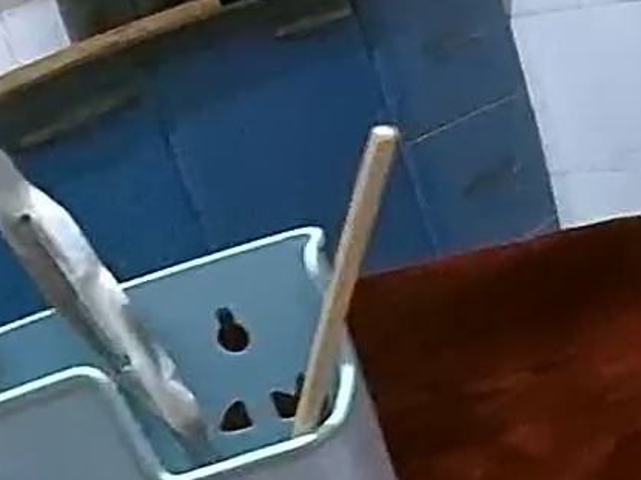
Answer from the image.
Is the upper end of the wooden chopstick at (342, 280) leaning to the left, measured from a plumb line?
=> no
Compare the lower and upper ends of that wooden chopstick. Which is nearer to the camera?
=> the upper end
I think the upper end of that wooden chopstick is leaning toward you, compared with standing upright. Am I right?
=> yes
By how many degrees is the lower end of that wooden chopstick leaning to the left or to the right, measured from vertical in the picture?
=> to the left by 15°
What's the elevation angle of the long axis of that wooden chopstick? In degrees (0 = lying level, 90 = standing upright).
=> 56°
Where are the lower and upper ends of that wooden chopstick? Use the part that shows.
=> (302, 436) and (386, 125)
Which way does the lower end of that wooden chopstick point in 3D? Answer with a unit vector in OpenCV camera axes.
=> x=-0.19, y=0.82, z=0.54
